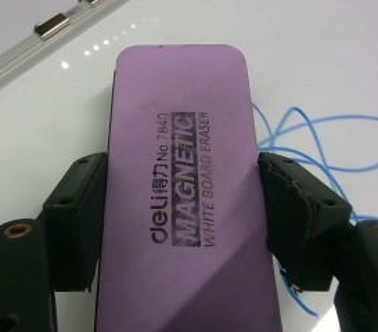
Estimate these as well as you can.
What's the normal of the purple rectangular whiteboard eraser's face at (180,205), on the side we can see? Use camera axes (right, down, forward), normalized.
[0.09, -0.37, -0.93]
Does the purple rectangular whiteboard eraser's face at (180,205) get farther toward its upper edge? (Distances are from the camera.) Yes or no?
Yes
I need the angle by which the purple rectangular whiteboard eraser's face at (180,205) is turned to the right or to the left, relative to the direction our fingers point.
2 deg to the left
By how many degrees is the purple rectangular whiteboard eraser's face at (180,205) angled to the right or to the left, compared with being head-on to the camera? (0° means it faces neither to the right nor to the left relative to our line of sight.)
4 deg to the right
